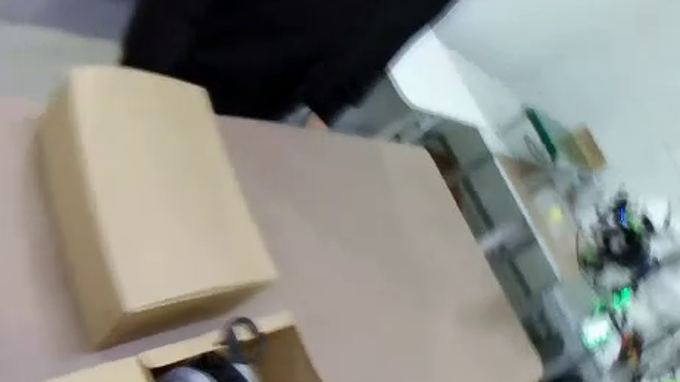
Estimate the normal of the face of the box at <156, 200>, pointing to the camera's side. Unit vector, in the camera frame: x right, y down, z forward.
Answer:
x=0.71, y=-0.50, z=-0.50
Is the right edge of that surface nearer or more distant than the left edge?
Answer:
more distant
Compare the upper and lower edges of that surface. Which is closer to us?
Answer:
lower
